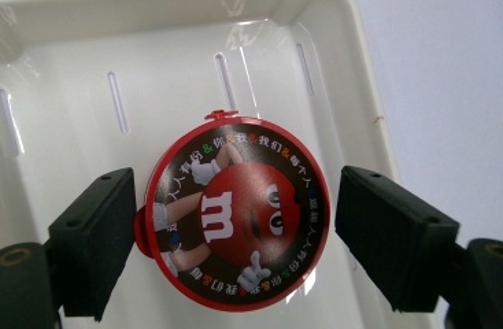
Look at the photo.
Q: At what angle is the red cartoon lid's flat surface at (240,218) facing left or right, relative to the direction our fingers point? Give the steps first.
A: Normal (right, down, forward): x=0.24, y=-0.03, z=-0.97
Fingers: x=-0.13, y=-0.31, z=0.94
Result: right by 6°
